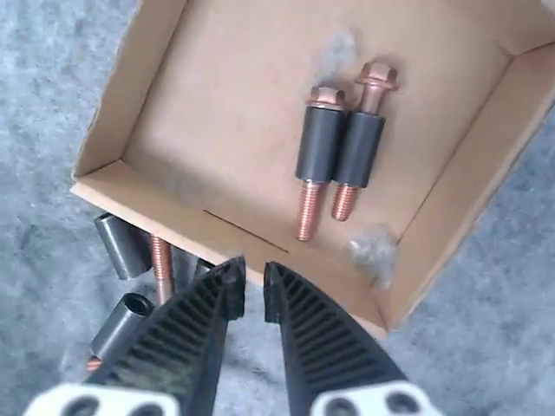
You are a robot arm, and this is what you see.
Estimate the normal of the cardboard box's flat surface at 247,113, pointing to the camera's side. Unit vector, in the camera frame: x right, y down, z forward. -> [-0.02, 0.22, -0.97]
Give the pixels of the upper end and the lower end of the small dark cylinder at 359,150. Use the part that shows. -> 370,114 and 349,185
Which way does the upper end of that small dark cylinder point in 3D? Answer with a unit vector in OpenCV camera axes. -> [0.25, -0.95, -0.18]
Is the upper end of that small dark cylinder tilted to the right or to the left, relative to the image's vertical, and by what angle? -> right by 16°
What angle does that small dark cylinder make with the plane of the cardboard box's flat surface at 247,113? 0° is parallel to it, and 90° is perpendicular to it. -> 2°
